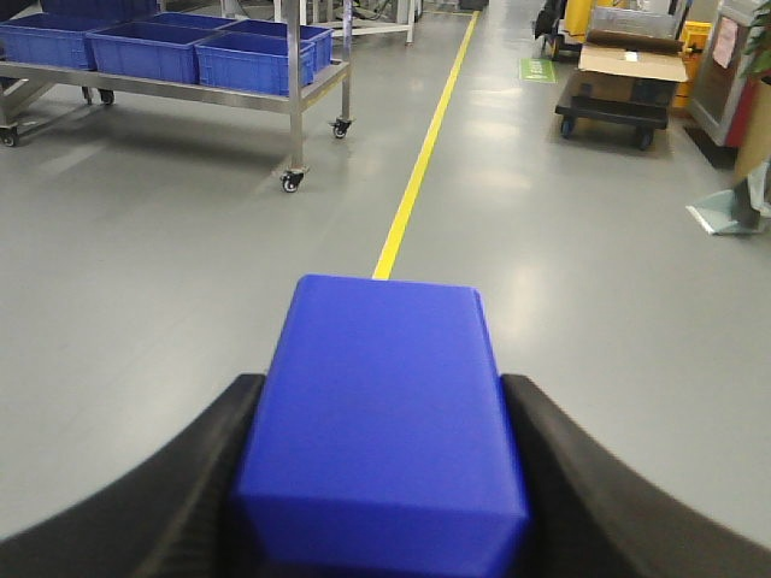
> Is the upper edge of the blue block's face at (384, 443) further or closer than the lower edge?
Further.
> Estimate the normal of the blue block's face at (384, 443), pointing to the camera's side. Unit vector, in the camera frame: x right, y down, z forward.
x=0.05, y=-0.87, z=-0.49
